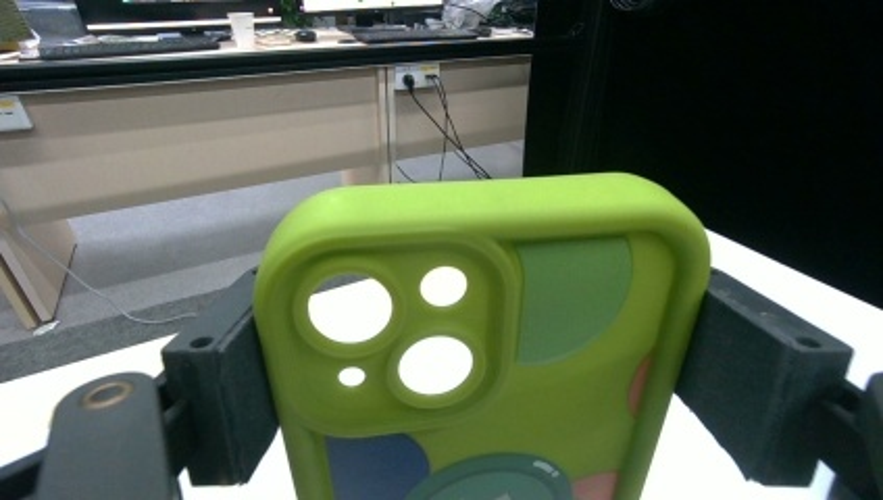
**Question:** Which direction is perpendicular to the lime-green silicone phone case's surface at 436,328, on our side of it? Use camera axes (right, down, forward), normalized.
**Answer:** [0.13, 0.39, -0.91]

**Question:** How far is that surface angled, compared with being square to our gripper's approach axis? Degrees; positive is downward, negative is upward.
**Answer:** 6

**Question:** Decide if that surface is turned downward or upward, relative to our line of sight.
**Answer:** Down.

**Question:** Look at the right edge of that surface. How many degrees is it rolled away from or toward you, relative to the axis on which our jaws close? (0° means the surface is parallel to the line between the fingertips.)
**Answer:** 7 degrees away.

